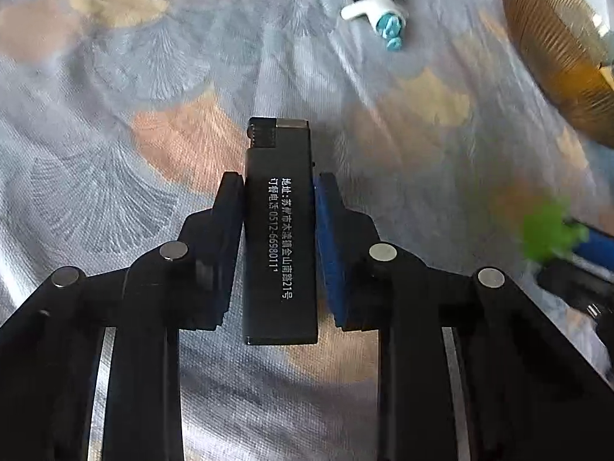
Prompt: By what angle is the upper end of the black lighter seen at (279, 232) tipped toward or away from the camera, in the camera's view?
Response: 7° away from the camera

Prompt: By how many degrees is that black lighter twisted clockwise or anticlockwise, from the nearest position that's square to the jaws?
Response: 0°

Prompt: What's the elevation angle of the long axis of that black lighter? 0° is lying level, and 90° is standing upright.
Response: 9°

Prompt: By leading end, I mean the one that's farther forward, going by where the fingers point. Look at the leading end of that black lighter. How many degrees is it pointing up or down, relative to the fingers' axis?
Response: 46° up

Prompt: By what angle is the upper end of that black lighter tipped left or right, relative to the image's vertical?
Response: 0°

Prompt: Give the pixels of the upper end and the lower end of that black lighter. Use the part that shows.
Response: (279, 117) and (279, 345)

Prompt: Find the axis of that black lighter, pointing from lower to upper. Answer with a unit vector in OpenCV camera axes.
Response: (-0.03, -0.99, 0.11)

